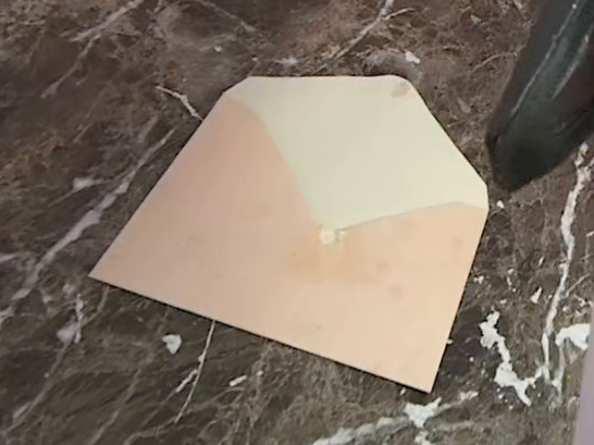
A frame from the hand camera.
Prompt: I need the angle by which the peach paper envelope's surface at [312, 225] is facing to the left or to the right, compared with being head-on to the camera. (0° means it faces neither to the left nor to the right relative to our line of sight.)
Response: 10° right

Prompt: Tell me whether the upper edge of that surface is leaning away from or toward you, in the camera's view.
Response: Away

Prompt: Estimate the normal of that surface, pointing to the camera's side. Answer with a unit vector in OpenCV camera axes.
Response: [0.13, -0.52, -0.85]

